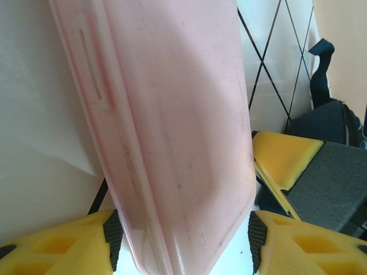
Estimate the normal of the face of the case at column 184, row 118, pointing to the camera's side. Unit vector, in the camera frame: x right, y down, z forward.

[0.74, 0.03, -0.67]

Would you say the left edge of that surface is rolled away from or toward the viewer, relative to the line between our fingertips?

Toward the viewer.

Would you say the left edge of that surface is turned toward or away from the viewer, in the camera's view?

Toward the viewer.

